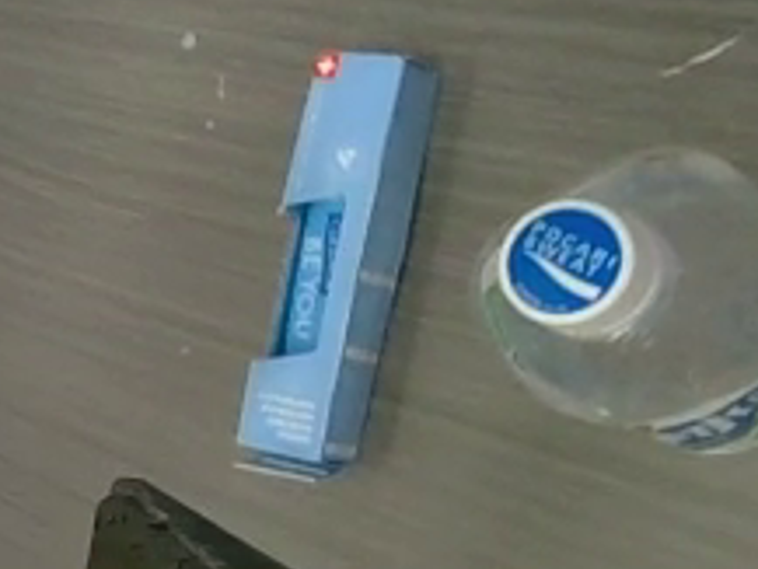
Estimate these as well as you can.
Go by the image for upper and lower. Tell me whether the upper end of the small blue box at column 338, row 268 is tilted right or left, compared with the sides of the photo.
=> right
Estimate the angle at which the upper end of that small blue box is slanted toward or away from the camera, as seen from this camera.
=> away by 4°
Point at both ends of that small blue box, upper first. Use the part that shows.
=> column 381, row 53 and column 296, row 476
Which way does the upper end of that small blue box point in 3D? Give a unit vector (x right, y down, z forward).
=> (0.18, -0.98, 0.07)
